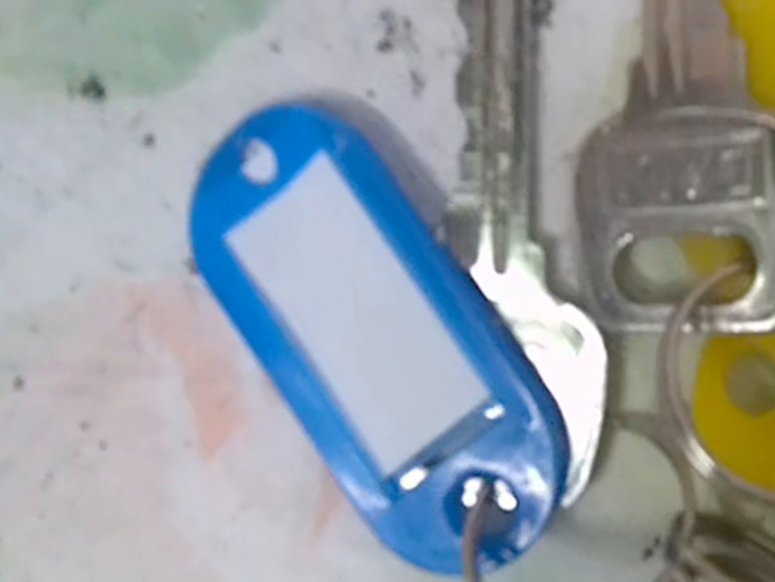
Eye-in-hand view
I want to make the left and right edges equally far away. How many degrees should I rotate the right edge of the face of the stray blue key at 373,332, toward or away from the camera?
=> Turn it 20° away from the camera
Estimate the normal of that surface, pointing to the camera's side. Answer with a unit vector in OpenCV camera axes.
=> x=-0.33, y=0.04, z=-0.94
